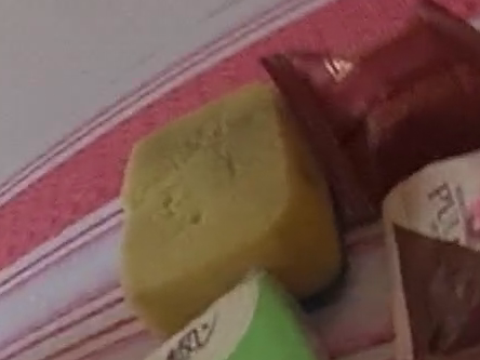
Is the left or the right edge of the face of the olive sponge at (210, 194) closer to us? The right edge.
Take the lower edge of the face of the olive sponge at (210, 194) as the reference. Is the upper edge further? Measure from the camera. Yes.
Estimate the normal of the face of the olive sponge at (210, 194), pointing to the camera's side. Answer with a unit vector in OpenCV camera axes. [-0.55, -0.60, -0.57]
